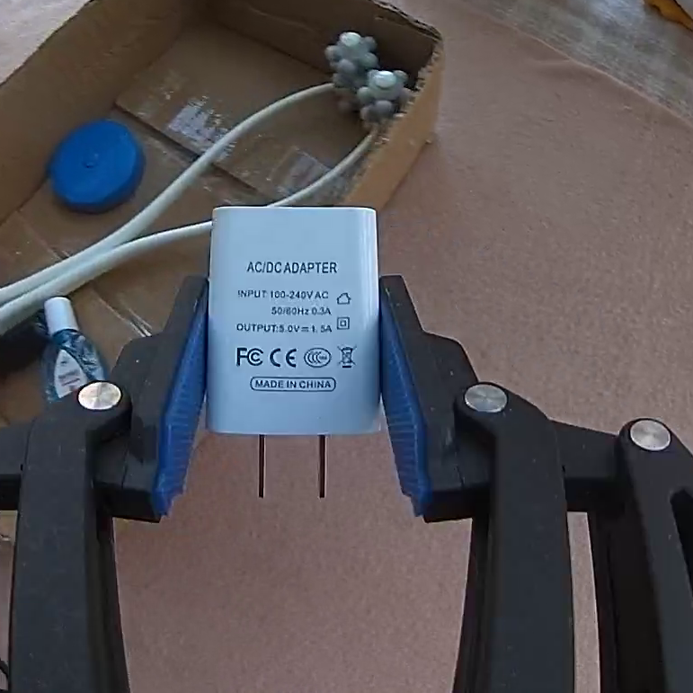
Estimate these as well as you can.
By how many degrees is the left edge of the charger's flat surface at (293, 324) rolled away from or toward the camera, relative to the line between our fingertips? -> 0 deg
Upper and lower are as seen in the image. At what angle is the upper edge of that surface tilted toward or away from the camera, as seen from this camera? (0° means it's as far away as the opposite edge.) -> away by 2 deg
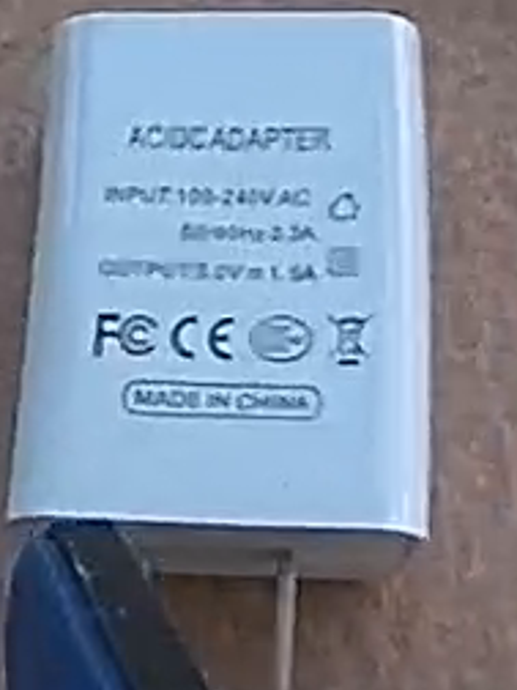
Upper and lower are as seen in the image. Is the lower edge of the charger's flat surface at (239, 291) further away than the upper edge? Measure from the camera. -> nope
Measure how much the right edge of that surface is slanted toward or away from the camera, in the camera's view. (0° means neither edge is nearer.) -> 0 deg
